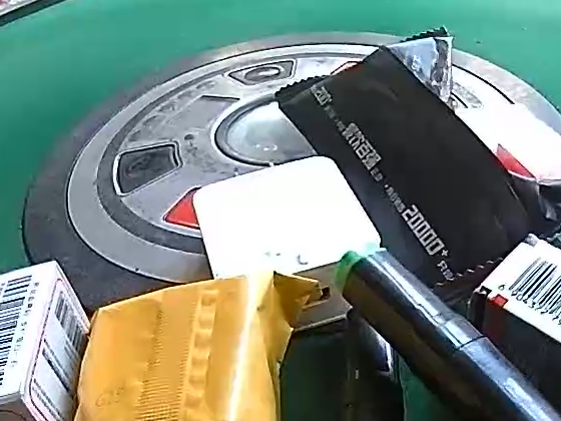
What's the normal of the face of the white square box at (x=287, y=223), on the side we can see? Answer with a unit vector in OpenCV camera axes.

x=-0.13, y=-0.78, z=-0.61

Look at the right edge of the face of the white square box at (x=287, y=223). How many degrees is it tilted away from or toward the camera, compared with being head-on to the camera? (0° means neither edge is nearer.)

11° toward.

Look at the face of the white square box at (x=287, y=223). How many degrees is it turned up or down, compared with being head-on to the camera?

51° up.

